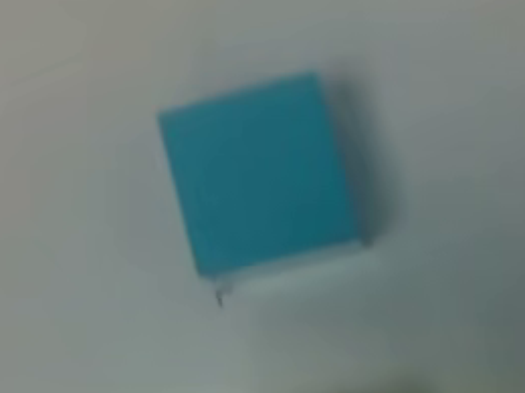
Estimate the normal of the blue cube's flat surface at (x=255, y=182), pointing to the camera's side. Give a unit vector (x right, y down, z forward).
[-0.10, -0.19, -0.98]

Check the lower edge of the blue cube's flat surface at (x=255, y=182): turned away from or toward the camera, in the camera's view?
Toward

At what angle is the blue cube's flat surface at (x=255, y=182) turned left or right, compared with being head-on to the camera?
Left by 6°

